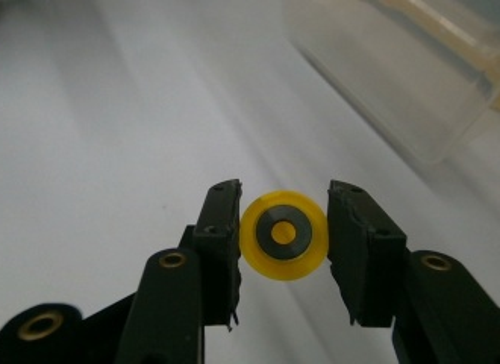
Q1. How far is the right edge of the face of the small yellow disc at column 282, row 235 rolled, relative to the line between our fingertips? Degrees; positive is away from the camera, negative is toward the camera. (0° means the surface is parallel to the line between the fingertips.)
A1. -2

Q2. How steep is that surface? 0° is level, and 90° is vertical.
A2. 15 degrees

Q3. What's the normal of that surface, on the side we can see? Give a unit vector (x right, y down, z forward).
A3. (-0.04, -0.19, -0.98)

